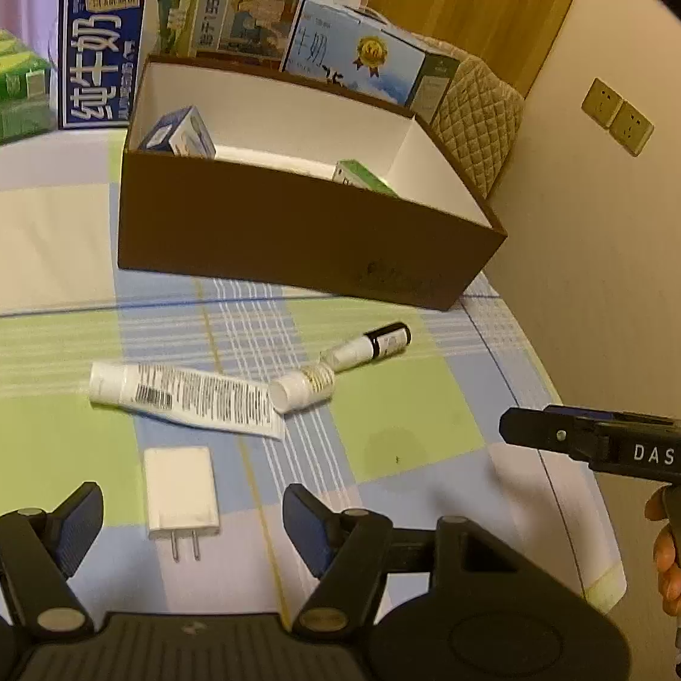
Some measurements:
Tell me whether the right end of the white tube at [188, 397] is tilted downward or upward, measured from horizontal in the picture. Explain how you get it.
Ends: right [287, 415]; left [89, 379]
Result: downward
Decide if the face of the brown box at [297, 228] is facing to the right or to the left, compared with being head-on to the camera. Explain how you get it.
Normal (right, down, forward): x=0.18, y=0.81, z=-0.55
Result: to the right
